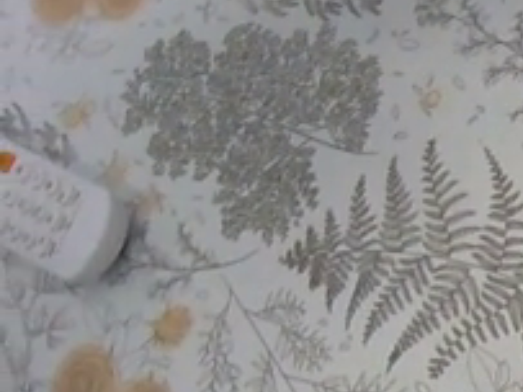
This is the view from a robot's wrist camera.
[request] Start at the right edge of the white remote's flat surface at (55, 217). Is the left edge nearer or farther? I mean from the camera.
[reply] farther
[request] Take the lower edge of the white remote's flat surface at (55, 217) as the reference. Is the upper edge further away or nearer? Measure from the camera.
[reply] further away
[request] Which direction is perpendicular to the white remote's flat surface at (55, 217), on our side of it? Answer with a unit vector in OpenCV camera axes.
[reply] (-0.68, -0.32, -0.66)
